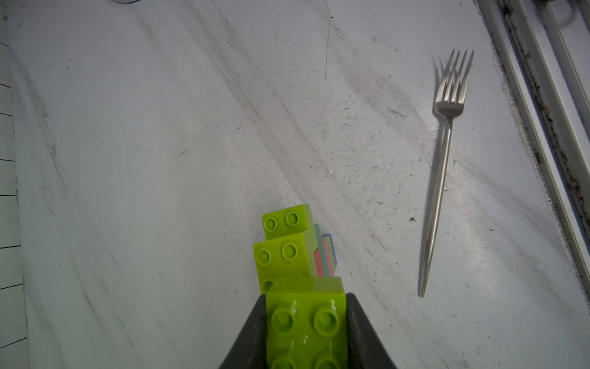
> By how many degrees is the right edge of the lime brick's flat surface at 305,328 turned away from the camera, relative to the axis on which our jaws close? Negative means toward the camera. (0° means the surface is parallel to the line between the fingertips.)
-5
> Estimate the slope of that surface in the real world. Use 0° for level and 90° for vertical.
8 degrees
